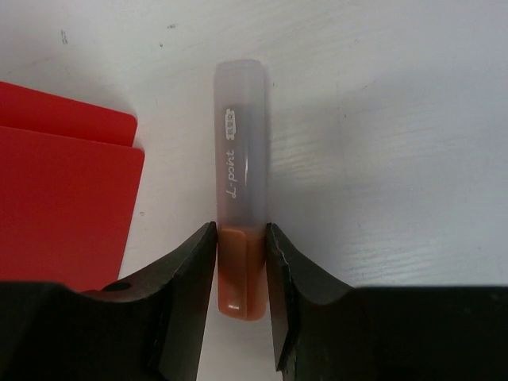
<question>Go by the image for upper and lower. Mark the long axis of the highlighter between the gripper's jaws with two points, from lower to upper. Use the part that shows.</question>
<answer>(240, 320) and (241, 60)</answer>
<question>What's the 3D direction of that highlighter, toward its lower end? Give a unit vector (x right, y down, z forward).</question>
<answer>(0.00, 1.00, 0.00)</answer>
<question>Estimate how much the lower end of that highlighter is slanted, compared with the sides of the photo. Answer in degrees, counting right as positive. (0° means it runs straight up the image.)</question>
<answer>0</answer>
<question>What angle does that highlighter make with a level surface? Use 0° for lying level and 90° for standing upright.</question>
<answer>6 degrees.</answer>
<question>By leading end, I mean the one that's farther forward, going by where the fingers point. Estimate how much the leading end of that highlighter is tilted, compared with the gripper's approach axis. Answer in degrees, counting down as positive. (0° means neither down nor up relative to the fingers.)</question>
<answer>-40</answer>
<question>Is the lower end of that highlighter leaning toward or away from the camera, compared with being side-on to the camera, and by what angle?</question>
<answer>0 degrees.</answer>
